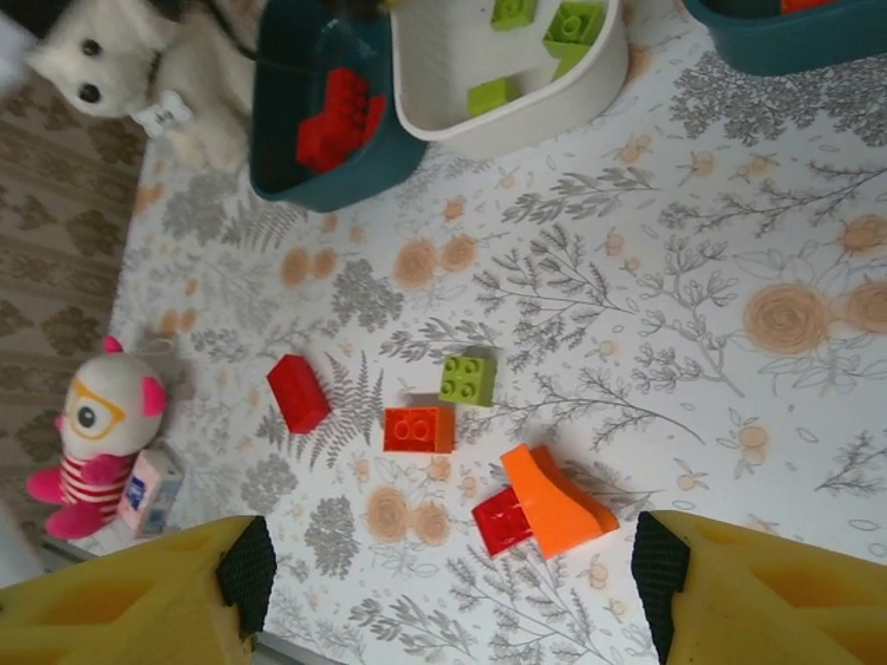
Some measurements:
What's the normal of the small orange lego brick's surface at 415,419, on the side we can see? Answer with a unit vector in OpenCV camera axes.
x=-0.49, y=-0.16, z=-0.86

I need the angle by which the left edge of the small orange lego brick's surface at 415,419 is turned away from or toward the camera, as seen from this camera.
away by 32 deg

